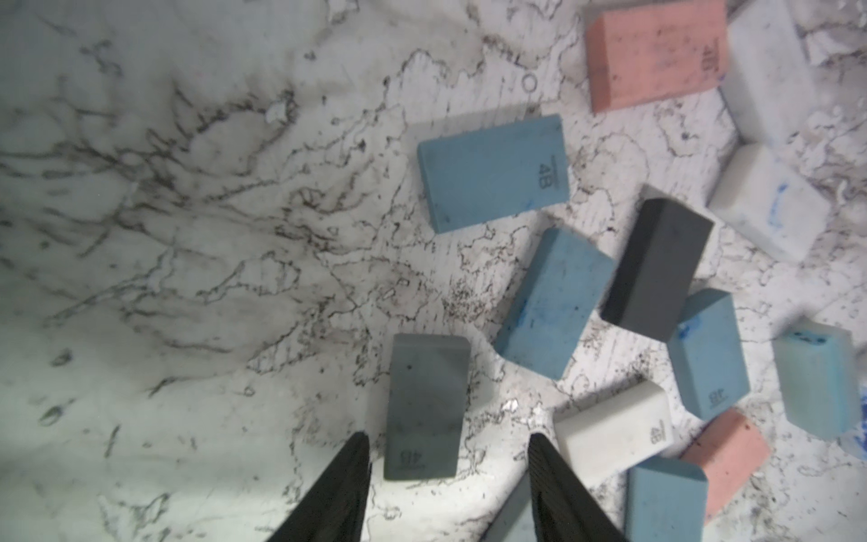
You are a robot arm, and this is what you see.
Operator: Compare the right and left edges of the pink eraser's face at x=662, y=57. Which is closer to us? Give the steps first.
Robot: Normal (right, down, forward): x=0.15, y=0.13, z=-0.98
Result: left
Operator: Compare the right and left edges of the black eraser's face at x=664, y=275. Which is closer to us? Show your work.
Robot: Normal (right, down, forward): x=0.17, y=0.17, z=-0.97
Result: left
